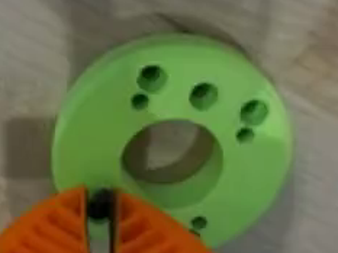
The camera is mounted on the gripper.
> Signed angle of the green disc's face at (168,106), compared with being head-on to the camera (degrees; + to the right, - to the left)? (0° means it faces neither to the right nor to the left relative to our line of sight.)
8
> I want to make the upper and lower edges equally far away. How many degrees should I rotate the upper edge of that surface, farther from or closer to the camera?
turn it 22° farther from the camera
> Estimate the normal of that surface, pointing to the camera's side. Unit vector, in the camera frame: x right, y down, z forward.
x=0.12, y=0.40, z=-0.91
